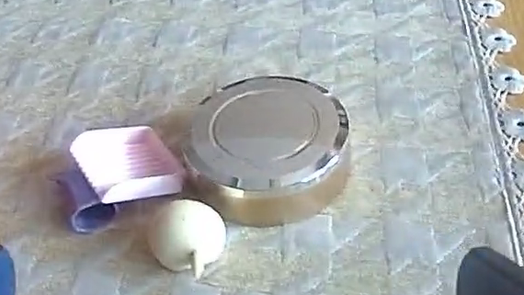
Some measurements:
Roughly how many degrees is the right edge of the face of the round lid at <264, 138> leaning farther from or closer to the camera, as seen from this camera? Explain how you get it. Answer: Normal (right, down, forward): x=-0.10, y=-0.70, z=-0.70
Result: closer by 8°
